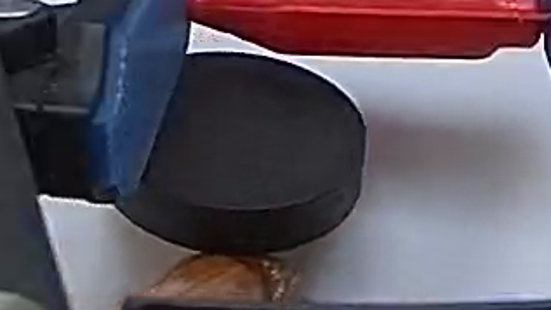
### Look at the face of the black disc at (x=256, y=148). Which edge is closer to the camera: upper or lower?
Lower.

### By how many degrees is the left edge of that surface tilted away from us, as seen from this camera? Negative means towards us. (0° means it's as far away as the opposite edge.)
-8

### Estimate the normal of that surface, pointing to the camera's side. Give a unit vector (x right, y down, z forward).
x=0.10, y=-0.69, z=-0.71

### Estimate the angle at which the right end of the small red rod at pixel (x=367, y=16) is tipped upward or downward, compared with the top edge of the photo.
Down by 2°.

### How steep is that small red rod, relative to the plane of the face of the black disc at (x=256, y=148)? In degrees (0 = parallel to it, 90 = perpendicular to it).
10°.

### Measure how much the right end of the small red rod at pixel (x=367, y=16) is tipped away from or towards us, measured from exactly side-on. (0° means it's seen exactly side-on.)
Towards by 5°.

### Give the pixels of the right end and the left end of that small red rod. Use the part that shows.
(x=546, y=19) and (x=188, y=9)

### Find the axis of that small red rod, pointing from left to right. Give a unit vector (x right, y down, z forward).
x=0.99, y=0.05, z=-0.15

